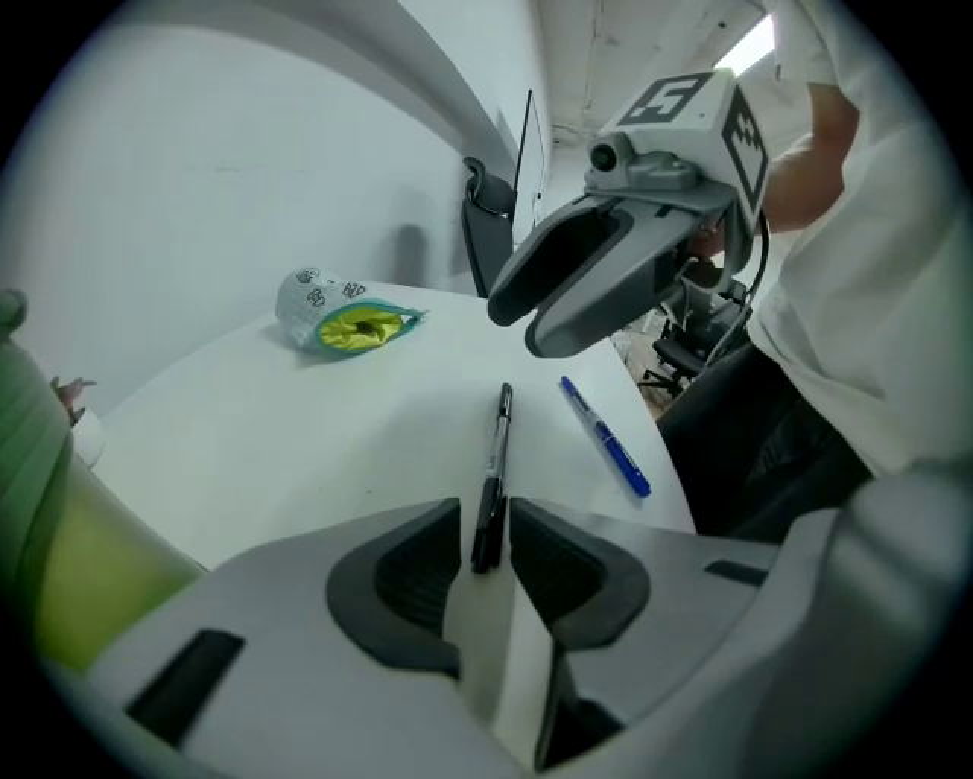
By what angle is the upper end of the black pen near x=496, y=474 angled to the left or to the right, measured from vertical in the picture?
7° right
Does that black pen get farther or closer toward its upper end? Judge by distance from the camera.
farther
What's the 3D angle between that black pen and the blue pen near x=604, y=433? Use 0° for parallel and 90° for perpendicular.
16°
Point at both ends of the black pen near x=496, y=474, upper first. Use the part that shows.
x=507, y=384 and x=482, y=573
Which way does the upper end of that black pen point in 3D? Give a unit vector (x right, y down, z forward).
[0.14, -0.57, 0.81]
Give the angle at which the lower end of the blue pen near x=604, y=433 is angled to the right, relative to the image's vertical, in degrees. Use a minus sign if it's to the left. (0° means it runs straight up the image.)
36
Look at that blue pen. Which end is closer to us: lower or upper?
lower
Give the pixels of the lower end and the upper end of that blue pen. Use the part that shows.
x=647, y=496 and x=561, y=377
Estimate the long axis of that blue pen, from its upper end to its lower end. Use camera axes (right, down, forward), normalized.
[0.15, 0.56, -0.82]
